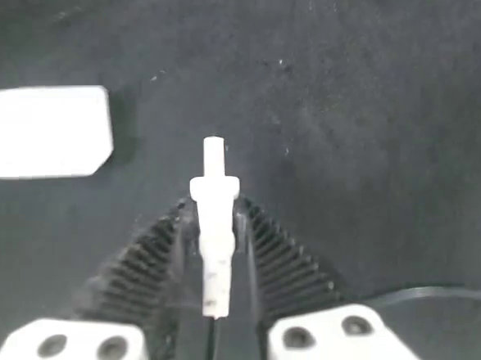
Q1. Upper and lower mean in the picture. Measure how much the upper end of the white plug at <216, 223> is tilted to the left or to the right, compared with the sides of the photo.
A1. Left by 1°.

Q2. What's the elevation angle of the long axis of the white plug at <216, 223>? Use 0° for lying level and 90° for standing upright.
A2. 33°.

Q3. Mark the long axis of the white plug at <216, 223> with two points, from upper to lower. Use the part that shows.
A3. <215, 137> and <217, 318>

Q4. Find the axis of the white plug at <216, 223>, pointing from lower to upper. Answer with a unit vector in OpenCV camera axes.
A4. [-0.03, -0.98, 0.21]

